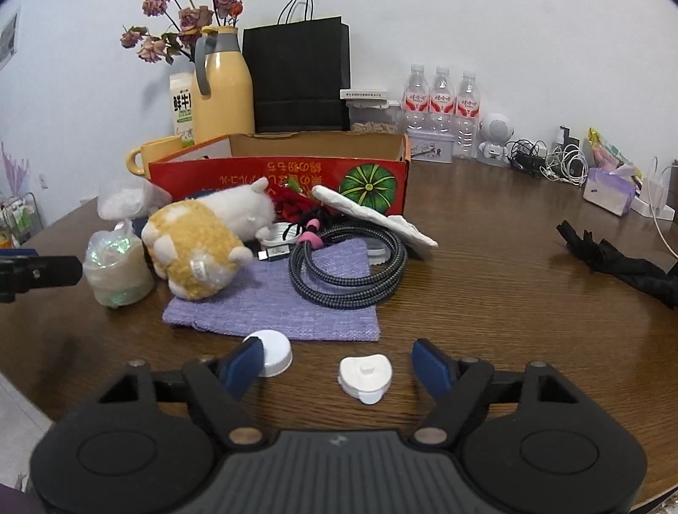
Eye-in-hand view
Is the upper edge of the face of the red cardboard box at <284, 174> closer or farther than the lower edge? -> closer
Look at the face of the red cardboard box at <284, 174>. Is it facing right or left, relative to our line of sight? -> left
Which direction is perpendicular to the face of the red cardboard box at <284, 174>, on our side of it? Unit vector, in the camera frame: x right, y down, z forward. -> [-0.18, 0.51, -0.84]
